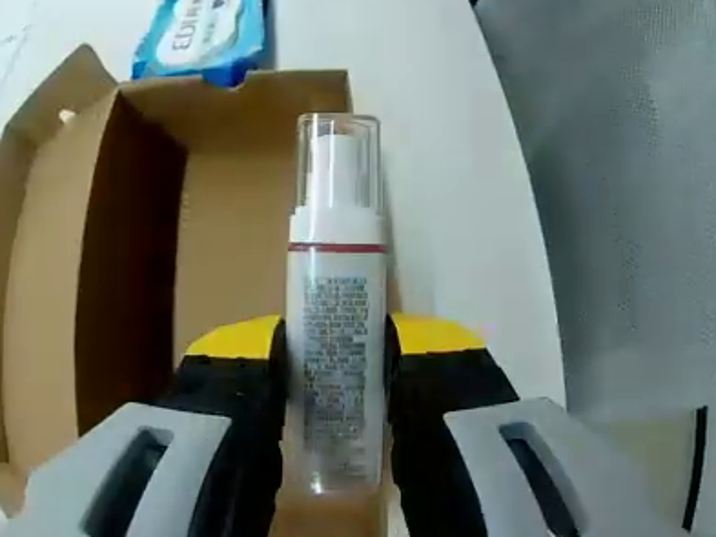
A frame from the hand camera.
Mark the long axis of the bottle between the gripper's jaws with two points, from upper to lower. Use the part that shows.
(335, 115) and (337, 494)

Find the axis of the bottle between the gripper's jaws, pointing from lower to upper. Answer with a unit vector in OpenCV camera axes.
[-0.02, -1.00, 0.09]

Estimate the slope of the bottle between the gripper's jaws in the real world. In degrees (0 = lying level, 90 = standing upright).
6°.

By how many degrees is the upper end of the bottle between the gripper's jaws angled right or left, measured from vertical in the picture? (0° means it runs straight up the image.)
0°.

